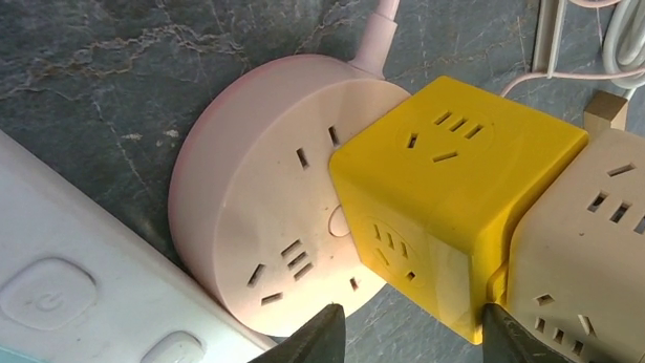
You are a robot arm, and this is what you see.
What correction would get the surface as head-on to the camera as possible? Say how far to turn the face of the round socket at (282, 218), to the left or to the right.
Turn it 37° to the left.
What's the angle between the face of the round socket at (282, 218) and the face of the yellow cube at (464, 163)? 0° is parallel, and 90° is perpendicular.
86°.
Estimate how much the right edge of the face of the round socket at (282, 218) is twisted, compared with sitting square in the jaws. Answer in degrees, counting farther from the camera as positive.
46
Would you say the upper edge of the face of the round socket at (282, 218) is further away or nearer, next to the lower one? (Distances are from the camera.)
Nearer.
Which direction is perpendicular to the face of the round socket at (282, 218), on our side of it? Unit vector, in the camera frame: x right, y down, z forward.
x=0.60, y=0.36, z=-0.71
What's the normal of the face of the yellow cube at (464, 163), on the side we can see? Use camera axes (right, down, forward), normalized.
x=-0.28, y=-0.68, z=-0.68
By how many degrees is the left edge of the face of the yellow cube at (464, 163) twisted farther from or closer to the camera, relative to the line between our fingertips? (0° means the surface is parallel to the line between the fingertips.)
7° farther from the camera.
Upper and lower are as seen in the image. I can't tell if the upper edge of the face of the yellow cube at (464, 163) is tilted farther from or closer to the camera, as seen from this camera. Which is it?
Farther from the camera.
